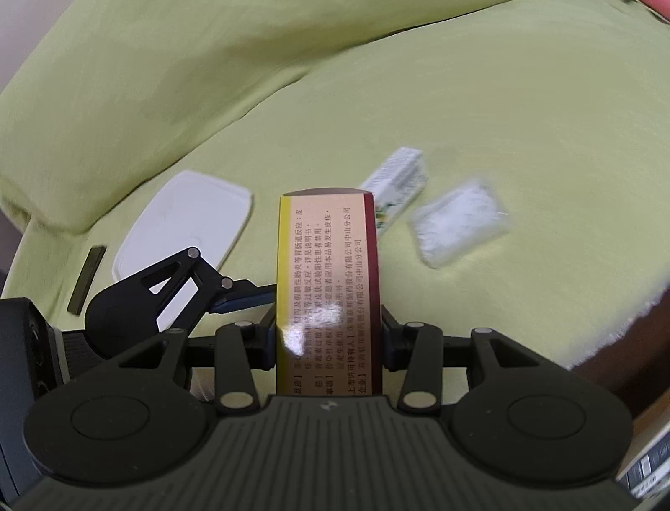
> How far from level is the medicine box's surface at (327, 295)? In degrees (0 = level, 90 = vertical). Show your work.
Normal (right, down, forward): (0.01, -0.26, -0.97)
Up: (-0.36, -0.45, -0.81)
Result: 26°
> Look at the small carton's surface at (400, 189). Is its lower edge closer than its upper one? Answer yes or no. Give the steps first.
Normal (right, down, forward): (0.57, 0.33, -0.75)
Result: No
